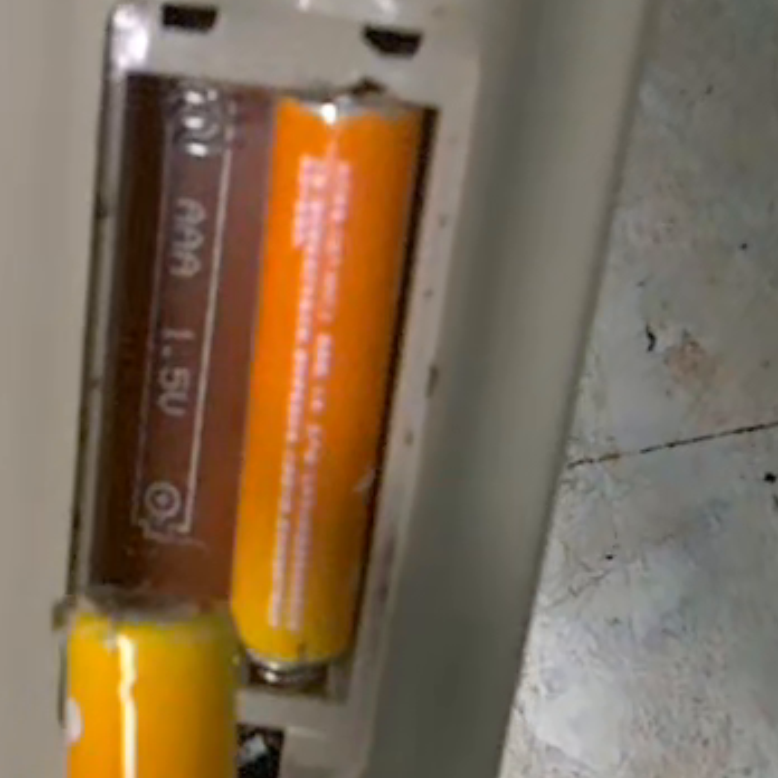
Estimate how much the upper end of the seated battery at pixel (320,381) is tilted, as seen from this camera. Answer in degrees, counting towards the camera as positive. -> 25
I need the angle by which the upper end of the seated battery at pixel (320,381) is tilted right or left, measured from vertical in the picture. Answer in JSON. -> {"direction": "right", "degrees": 7}
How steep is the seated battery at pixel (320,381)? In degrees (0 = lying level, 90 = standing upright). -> 35 degrees
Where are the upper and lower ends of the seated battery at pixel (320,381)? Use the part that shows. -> (357,83) and (284,679)
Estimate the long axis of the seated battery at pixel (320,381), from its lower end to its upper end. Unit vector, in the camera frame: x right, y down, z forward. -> x=0.14, y=-0.90, z=-0.41
